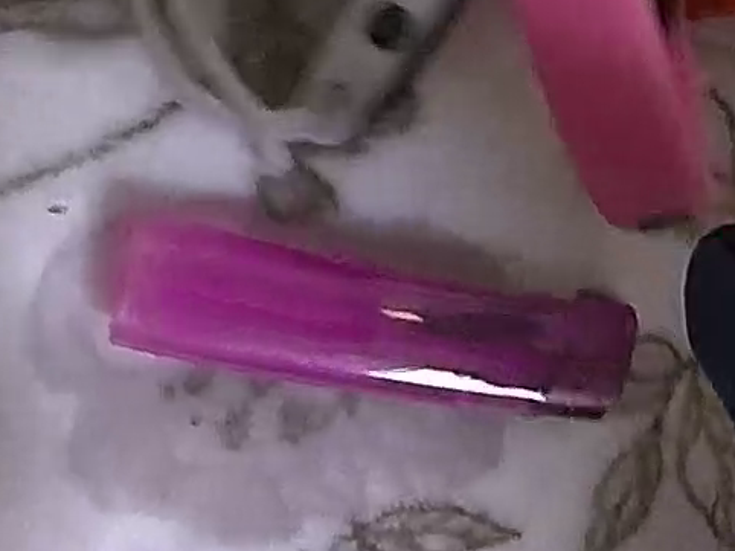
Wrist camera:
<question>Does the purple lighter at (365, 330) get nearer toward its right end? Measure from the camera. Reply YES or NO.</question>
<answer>NO</answer>
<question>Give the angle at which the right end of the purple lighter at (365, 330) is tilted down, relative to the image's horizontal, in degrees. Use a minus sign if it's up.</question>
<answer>12</answer>
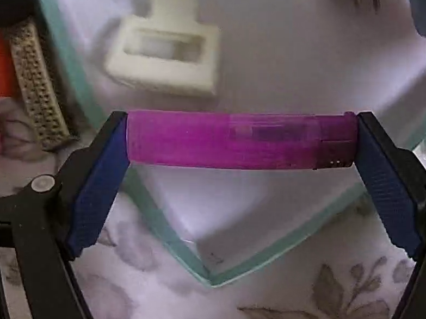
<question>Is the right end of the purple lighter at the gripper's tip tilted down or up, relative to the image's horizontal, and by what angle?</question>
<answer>2 degrees down.</answer>
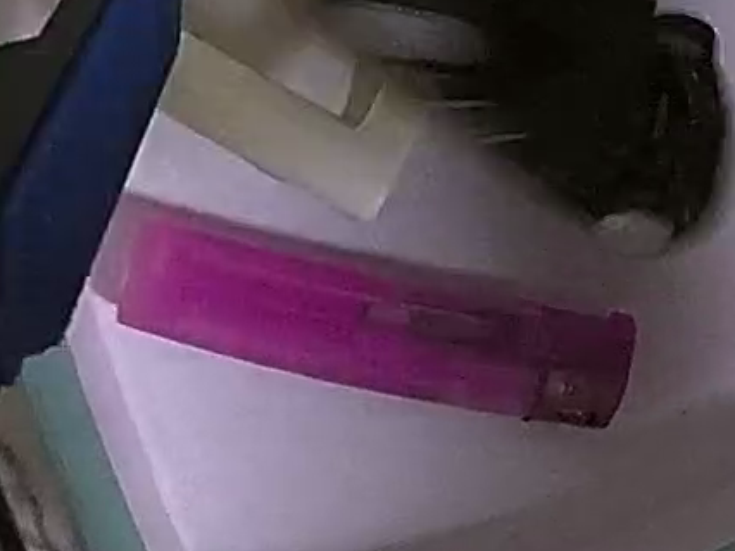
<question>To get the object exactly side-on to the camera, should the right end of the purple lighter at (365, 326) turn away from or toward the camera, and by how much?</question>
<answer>Turn it 5 degrees toward the camera.</answer>
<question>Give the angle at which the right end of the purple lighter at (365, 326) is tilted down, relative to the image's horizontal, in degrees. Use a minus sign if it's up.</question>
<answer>14</answer>
